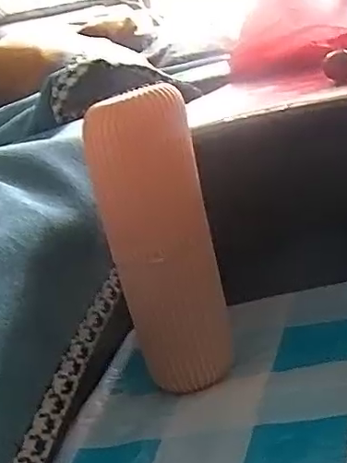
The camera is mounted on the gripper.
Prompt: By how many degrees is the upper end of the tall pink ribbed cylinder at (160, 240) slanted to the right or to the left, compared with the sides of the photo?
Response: 14 deg left.

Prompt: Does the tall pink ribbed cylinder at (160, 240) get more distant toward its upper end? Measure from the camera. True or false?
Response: False.

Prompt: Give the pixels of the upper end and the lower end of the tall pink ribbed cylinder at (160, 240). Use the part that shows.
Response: (126, 91) and (203, 390)

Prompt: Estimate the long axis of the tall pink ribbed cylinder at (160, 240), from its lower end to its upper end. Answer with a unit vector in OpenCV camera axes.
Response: [-0.27, -0.93, -0.27]

